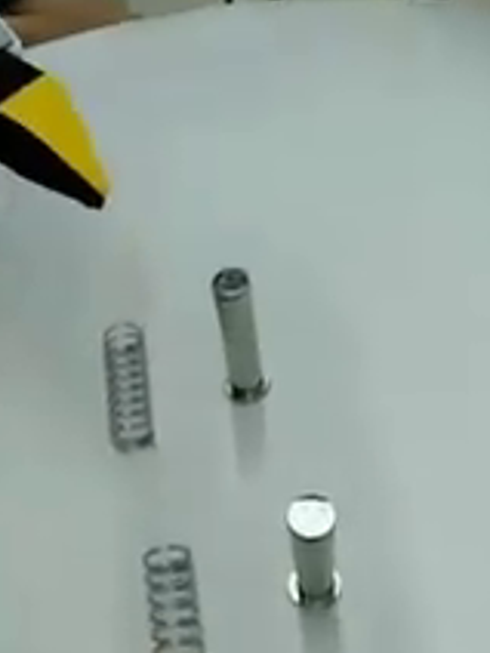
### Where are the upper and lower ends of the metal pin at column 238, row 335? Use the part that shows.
column 228, row 268 and column 249, row 402

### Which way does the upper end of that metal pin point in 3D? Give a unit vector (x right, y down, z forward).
[-0.10, -0.64, -0.76]

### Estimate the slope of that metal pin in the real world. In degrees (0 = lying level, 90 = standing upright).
88°

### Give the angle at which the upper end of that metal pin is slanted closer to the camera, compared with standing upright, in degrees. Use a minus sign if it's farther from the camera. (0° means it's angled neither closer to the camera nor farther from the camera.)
2

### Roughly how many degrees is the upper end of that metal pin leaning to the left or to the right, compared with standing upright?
0°

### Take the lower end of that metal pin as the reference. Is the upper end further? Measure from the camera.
No

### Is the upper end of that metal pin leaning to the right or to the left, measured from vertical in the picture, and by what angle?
9° to the left

